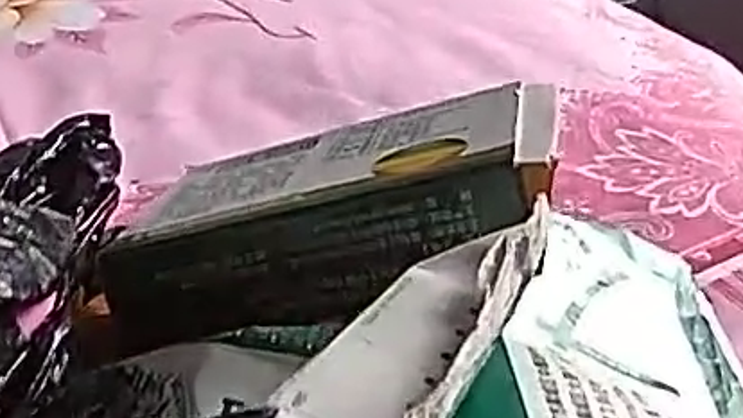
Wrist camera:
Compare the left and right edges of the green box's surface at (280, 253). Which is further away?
left
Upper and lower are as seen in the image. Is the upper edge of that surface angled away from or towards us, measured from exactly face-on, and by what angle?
towards by 2 degrees
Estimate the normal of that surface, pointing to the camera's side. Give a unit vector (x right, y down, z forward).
(-0.26, 0.00, -0.97)
